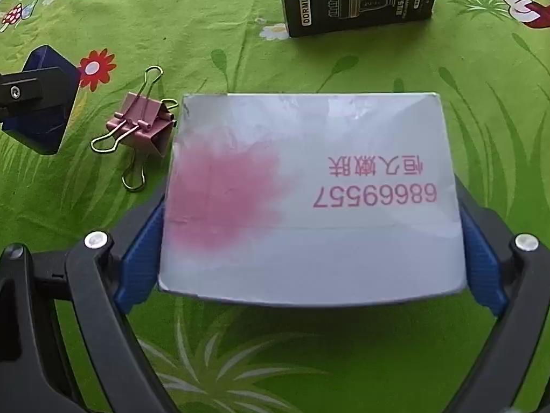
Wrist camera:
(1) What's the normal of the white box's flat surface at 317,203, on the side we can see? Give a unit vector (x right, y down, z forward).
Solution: [-0.12, -0.18, -0.98]
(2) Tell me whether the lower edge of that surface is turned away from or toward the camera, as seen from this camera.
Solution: Toward the camera.
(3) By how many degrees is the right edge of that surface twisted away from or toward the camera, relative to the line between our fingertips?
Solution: Toward the camera by 1 deg.
